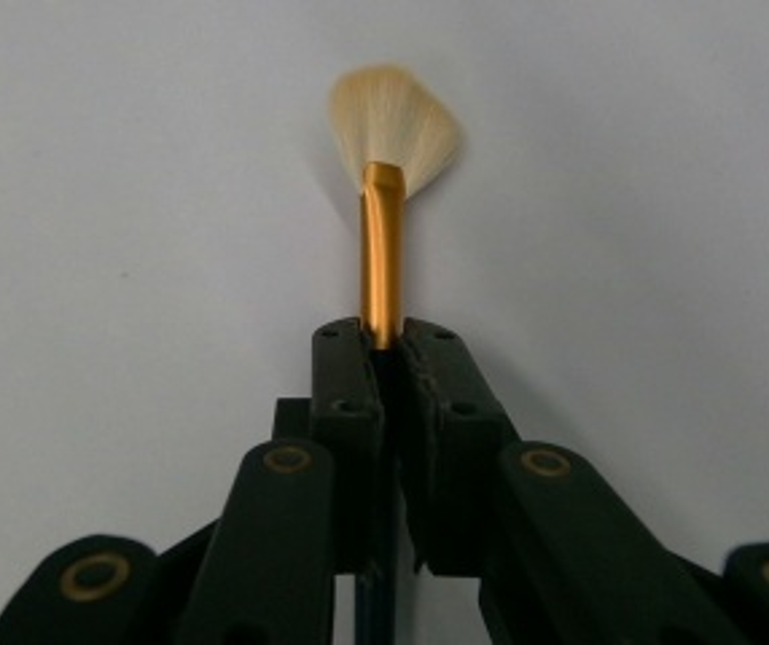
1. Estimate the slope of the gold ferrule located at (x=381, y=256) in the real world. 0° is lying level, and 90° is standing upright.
5°
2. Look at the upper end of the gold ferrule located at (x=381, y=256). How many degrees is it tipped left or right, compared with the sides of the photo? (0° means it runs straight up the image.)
right by 2°
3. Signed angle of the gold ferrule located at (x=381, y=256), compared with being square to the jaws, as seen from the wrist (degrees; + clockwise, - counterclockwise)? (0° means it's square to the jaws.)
2
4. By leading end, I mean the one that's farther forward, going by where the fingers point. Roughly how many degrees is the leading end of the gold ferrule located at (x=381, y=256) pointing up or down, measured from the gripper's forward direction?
up by 68°
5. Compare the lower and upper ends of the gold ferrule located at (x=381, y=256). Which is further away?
upper
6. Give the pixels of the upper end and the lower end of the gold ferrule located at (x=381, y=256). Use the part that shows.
(x=384, y=162) and (x=378, y=348)
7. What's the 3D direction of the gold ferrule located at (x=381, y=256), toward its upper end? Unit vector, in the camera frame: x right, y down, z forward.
(0.03, -1.00, 0.08)
